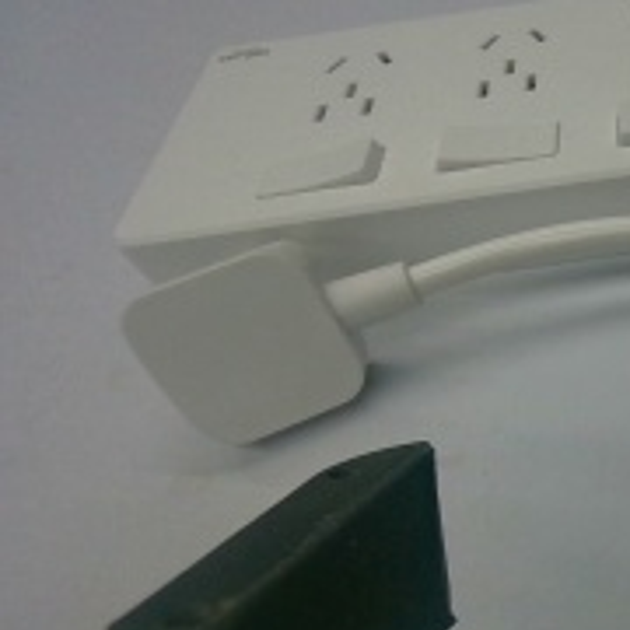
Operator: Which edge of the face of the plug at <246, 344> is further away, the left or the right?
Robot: left
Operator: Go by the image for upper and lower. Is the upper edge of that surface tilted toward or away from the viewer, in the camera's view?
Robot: toward
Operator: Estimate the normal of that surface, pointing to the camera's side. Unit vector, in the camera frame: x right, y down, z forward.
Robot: x=-0.11, y=0.29, z=-0.95
